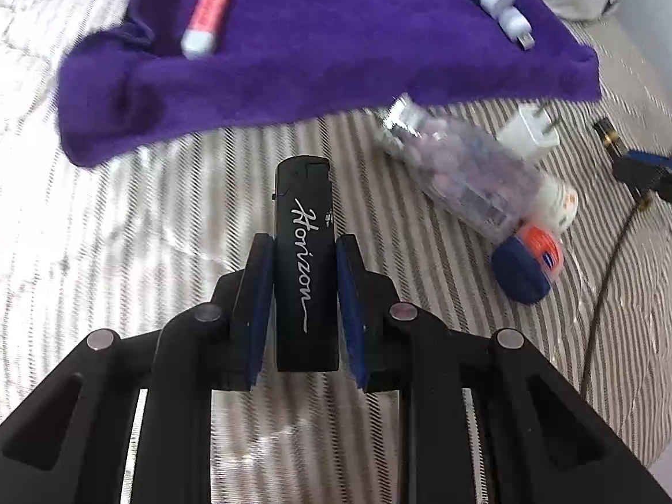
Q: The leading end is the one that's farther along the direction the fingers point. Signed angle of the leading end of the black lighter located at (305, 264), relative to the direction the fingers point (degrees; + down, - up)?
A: -45
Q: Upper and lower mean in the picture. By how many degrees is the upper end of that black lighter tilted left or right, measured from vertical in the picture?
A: left by 1 degree
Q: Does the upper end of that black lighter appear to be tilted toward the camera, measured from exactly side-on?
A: no
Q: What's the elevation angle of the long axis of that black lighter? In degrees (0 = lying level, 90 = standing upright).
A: 1 degree
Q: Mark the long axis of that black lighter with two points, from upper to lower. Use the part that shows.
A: (303, 156) and (307, 371)
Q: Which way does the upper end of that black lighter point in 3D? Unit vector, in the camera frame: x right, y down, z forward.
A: (-0.05, -0.97, 0.23)
